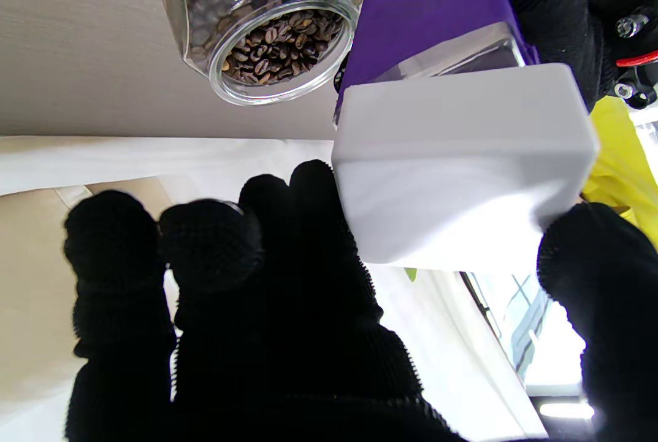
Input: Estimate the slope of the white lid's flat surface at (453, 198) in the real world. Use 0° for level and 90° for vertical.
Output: 51°
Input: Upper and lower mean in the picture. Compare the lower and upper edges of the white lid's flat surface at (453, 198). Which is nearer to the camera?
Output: upper
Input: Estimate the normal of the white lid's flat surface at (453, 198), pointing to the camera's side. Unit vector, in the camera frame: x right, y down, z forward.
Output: [-0.17, 0.69, -0.71]
